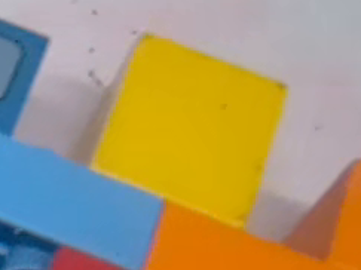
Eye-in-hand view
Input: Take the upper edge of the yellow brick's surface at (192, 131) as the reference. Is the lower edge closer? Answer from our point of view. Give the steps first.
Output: Normal (right, down, forward): x=0.43, y=-0.70, z=-0.57
Result: Yes.
